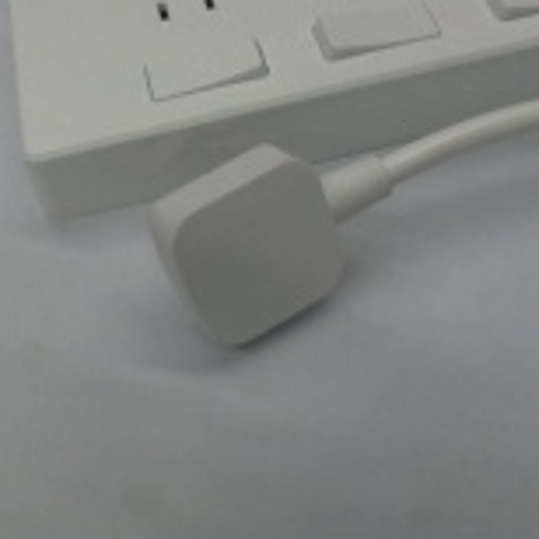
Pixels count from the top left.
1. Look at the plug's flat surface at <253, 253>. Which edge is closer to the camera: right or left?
Left.
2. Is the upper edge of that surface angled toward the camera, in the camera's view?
Yes.
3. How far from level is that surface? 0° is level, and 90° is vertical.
63°.
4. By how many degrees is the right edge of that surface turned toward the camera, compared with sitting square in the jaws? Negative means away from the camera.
-20
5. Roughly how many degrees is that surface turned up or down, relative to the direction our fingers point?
Down by 9°.
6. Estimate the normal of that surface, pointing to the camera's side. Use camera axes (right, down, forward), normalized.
x=0.43, y=0.38, z=-0.82
